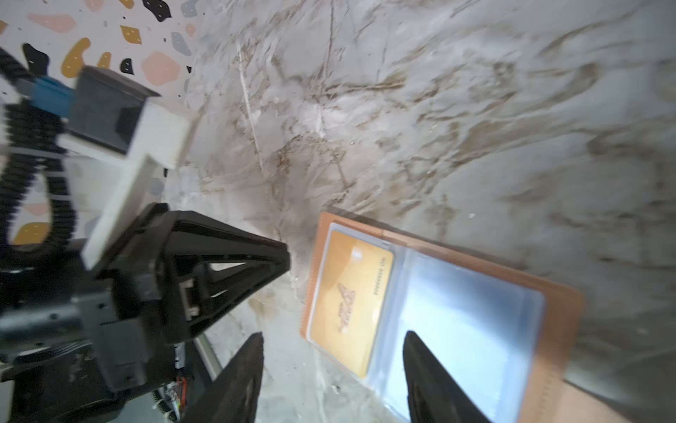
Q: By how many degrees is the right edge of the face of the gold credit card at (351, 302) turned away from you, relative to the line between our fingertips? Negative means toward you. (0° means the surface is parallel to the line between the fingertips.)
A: -37
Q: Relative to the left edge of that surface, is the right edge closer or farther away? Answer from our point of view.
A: Closer.
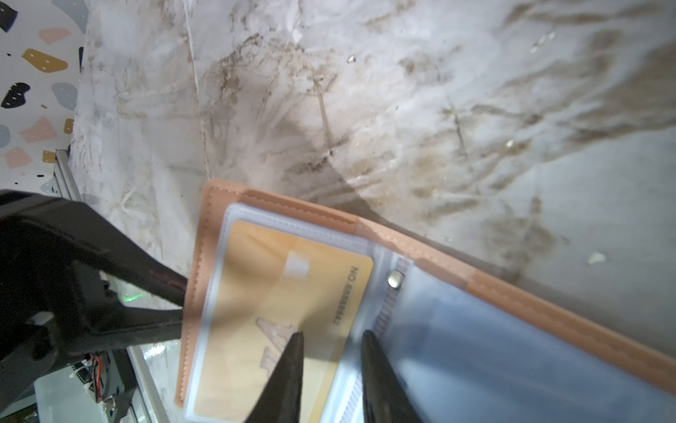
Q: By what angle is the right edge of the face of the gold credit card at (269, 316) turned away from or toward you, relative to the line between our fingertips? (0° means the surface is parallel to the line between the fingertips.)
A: 0 degrees.
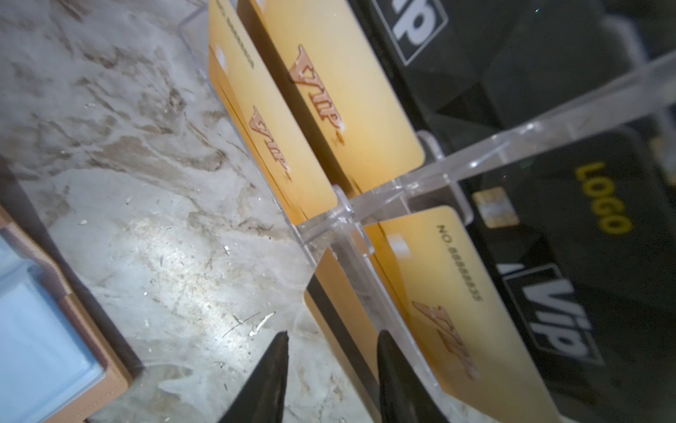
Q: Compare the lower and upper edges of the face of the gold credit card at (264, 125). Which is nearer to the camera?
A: Upper.
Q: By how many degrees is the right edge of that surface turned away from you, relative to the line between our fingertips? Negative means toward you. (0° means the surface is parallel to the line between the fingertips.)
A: -46
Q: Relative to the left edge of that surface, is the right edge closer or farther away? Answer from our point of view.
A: Closer.
